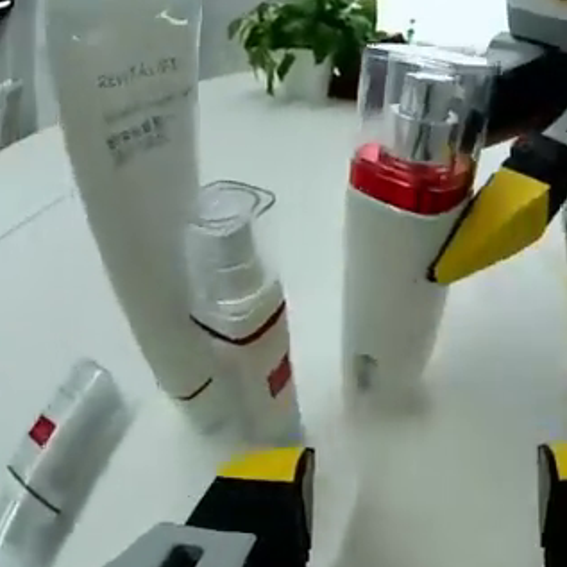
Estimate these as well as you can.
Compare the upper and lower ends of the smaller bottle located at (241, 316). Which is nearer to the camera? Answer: The upper end
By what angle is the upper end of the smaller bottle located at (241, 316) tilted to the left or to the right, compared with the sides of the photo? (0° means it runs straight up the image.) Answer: 15 degrees to the left
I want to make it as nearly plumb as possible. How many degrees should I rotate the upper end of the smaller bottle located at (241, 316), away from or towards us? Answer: Turn it 4 degrees towards us
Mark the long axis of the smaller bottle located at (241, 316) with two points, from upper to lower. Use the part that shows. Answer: (213, 183) and (285, 446)
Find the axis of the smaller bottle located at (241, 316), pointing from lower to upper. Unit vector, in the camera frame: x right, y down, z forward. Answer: (-0.14, -0.82, -0.55)
